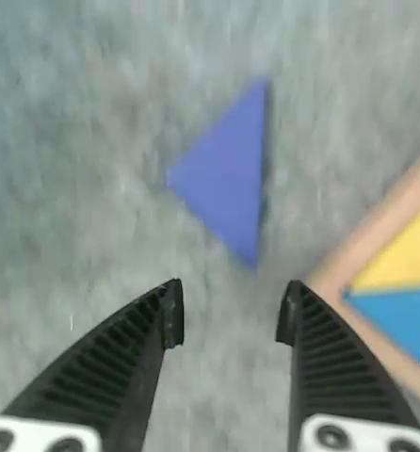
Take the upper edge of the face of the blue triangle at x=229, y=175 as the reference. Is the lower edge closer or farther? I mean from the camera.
farther

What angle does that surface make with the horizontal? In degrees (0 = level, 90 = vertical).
5°

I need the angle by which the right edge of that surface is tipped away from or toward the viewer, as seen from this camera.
away from the viewer by 2°

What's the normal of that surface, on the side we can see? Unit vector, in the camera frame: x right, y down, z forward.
(0.00, 0.29, -0.96)

